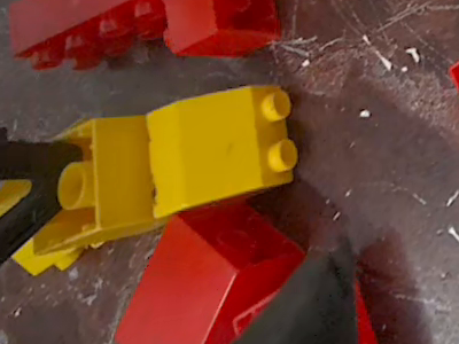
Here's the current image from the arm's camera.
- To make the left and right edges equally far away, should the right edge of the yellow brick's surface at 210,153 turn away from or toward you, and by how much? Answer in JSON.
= {"turn": "toward", "degrees": 2}
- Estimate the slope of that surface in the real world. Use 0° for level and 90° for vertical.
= 46 degrees
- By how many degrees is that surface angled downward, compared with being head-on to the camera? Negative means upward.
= -2
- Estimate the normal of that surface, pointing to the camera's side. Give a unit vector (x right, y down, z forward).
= x=0.06, y=-0.01, z=-1.00
